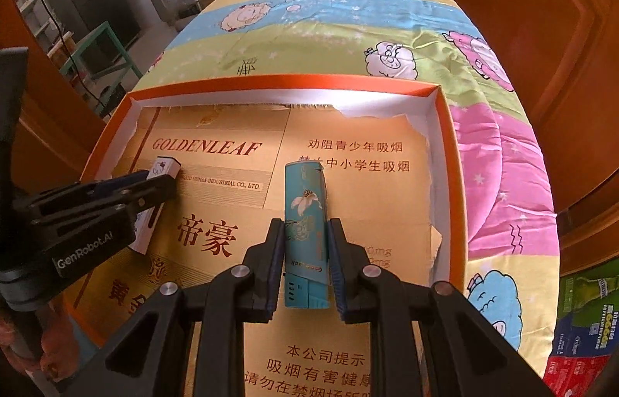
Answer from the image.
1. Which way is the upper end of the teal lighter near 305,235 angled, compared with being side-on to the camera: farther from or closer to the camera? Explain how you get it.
Ends: upper 303,161; lower 308,308
Axis, lower to upper (right, down, forward): (-0.04, -0.94, 0.35)
Result: farther from the camera
